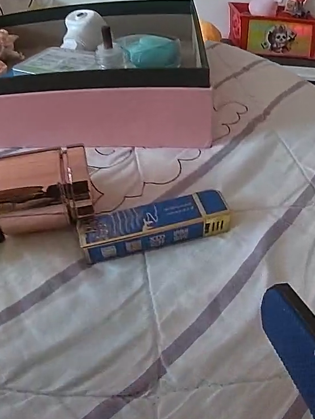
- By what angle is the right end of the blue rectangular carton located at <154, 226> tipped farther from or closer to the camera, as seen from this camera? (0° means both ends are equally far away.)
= 9 deg farther from the camera
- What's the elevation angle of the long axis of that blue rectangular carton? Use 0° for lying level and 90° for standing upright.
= 2 deg
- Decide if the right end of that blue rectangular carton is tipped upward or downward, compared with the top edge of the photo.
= upward
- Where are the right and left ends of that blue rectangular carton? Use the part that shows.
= <228, 206> and <80, 244>
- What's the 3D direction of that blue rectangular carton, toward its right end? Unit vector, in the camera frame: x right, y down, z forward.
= x=0.96, y=-0.24, z=0.16
